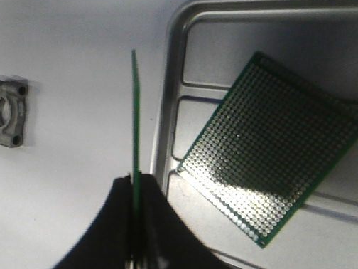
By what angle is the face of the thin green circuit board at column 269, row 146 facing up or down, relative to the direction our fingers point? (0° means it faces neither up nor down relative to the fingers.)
22° up

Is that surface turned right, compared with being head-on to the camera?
no

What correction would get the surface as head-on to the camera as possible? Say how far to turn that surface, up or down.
turn it 6° up

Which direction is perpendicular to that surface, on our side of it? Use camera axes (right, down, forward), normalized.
[-0.46, 0.06, -0.89]

